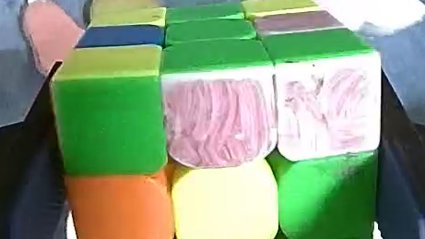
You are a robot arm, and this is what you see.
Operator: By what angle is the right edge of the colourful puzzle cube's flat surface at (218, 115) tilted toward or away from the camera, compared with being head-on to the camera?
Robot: Away by 1 degree.
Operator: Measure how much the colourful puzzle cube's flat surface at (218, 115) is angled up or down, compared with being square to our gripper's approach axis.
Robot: Up by 14 degrees.
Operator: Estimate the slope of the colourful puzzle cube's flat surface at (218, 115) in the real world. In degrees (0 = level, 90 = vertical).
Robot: 37 degrees.
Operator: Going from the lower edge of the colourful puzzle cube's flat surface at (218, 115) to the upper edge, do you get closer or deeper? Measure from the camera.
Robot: Closer.
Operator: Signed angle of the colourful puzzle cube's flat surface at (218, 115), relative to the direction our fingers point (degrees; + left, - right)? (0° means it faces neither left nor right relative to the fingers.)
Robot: 0
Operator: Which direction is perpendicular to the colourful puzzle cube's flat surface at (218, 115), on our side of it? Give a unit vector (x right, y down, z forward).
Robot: x=0.01, y=0.34, z=-0.94
